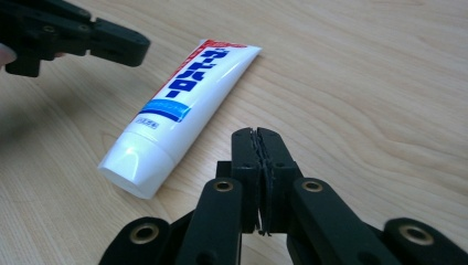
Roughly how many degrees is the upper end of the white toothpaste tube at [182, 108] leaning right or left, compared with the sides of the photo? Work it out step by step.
Ends: upper [244, 32]; lower [119, 186]
Result: right by 39 deg
